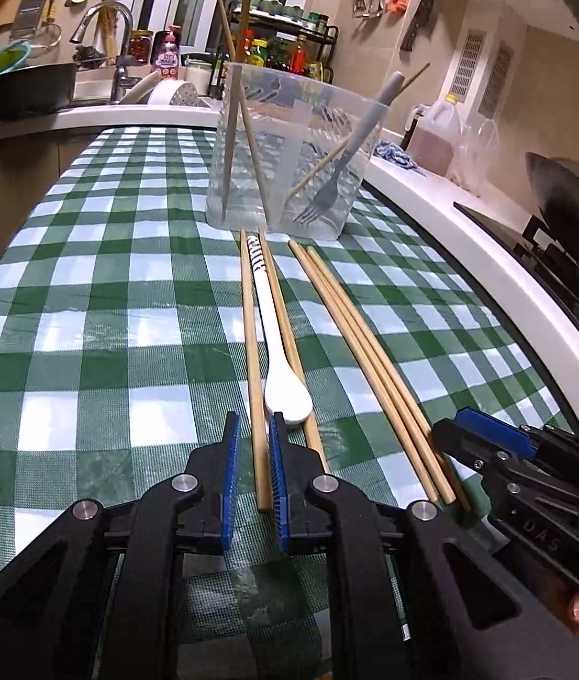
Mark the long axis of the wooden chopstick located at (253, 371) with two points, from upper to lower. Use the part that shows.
(242, 230) and (264, 511)

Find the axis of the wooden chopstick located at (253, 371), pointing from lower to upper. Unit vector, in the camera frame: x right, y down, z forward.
(-0.14, -0.74, 0.66)

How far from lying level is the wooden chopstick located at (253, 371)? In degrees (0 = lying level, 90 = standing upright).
1°

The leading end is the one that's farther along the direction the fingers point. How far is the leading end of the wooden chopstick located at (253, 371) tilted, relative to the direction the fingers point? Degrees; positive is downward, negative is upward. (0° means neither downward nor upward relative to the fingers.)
-32

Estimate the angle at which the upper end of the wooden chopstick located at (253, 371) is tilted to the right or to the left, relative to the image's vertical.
left by 4°

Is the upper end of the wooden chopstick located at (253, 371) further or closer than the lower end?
further

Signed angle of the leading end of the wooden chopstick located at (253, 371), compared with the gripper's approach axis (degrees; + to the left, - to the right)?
4

